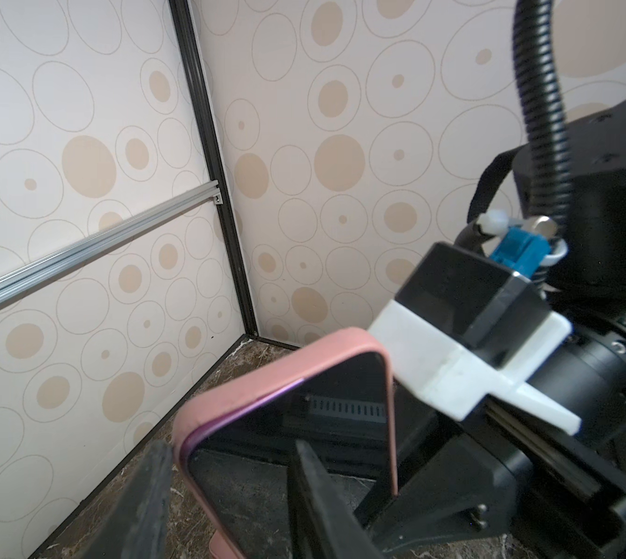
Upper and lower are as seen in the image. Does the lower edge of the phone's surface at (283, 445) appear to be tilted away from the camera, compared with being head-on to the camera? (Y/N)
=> Y
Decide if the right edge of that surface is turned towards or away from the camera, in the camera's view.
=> Away
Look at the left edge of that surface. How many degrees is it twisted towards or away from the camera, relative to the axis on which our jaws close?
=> Towards by 16 deg
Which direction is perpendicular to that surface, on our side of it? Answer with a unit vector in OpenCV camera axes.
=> [0.50, 0.40, -0.77]
